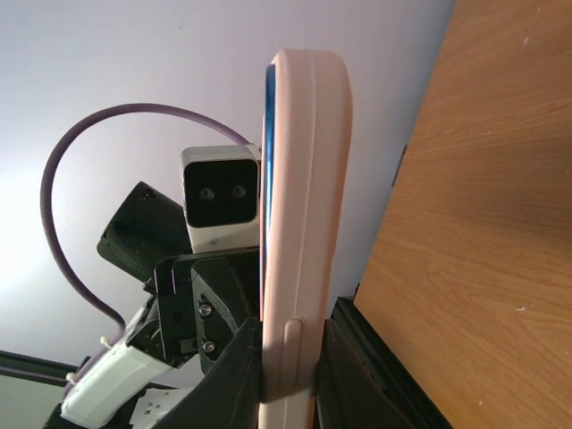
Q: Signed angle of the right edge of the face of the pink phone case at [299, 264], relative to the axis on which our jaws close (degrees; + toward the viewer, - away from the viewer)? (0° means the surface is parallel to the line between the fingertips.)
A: -7
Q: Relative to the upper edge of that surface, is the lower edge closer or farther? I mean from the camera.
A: farther
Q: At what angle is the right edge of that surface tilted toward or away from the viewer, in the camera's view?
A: 9 degrees away from the viewer
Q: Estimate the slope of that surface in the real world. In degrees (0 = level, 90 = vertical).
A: 87 degrees
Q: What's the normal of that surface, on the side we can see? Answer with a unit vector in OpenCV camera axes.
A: x=0.10, y=0.31, z=-0.95
